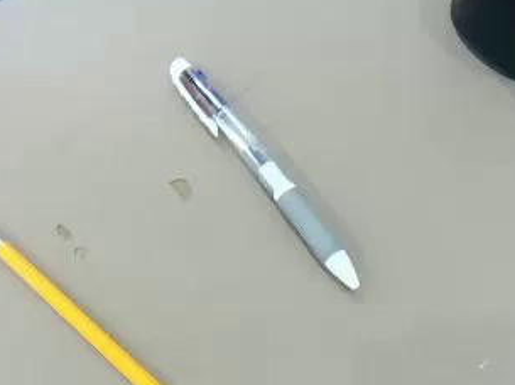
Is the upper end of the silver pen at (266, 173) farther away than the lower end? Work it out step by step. Ends: upper (170, 63); lower (357, 288)
Axis, lower to upper (right, down, forward): [-0.56, -0.72, 0.41]
Result: yes
